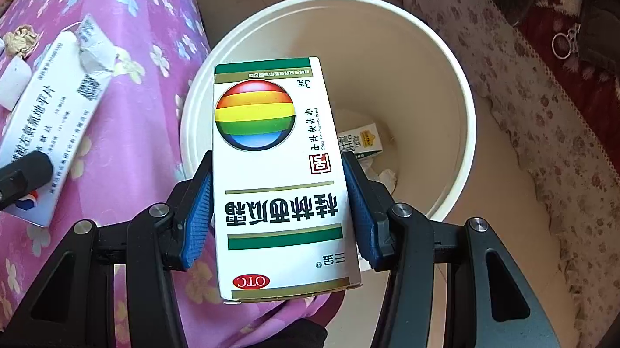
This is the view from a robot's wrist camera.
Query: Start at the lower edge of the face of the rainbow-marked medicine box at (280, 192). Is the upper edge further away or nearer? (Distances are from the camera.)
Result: further away
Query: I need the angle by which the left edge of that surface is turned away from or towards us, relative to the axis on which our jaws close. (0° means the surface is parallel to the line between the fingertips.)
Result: 0°
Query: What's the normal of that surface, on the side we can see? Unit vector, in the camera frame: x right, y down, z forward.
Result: (0.12, -0.24, -0.96)
